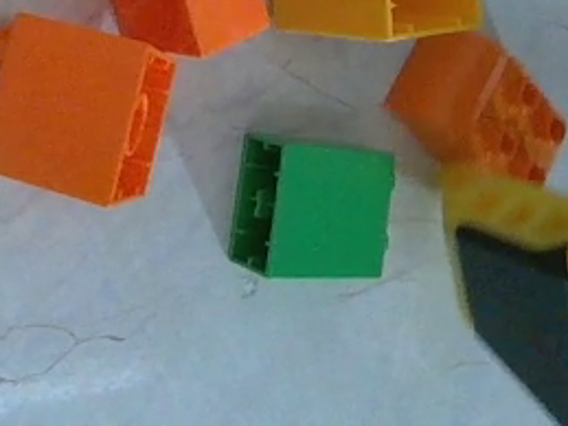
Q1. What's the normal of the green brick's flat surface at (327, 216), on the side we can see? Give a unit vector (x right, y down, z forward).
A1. x=0.64, y=0.22, z=-0.74

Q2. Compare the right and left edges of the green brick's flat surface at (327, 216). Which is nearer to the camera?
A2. Left

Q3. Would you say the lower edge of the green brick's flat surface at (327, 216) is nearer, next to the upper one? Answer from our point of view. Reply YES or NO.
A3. NO

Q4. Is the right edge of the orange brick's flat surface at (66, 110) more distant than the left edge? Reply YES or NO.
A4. NO

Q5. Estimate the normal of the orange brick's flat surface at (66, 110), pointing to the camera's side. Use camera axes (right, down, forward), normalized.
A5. x=-0.08, y=0.06, z=-0.99

